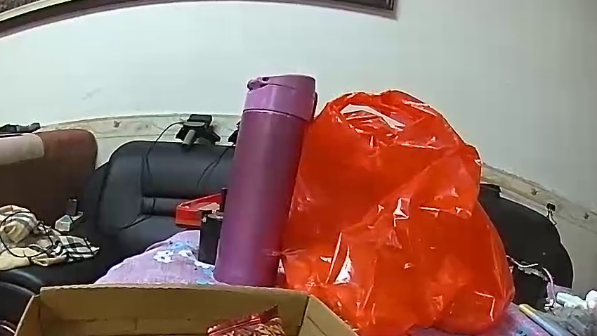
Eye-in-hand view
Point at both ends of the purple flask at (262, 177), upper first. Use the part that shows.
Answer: (284, 72) and (242, 286)
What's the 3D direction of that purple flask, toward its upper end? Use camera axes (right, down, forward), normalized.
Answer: [0.20, -0.98, 0.10]
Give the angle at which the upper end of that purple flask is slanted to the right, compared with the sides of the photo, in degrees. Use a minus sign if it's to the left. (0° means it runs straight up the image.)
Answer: 11
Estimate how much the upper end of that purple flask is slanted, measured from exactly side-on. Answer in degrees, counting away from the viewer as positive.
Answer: 4
